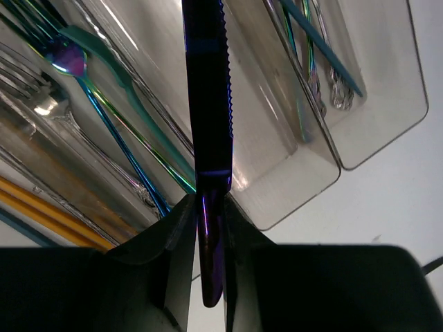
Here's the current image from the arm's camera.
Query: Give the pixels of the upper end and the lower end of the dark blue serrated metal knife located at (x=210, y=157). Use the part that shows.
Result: (x=210, y=0) and (x=211, y=306)
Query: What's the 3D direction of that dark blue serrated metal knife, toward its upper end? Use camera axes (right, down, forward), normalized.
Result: x=0.01, y=-0.95, z=-0.30
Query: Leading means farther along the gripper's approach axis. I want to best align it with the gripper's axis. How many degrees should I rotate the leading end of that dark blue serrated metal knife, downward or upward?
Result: Turn it 58 deg downward.
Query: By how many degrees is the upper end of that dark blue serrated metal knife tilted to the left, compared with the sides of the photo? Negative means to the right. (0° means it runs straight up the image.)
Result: 0
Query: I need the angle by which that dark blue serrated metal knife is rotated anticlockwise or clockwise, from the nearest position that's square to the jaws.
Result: 0 deg.
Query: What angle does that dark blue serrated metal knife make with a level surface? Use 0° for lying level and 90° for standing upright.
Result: 6 deg.
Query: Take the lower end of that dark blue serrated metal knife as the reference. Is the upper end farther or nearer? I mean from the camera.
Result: Nearer.
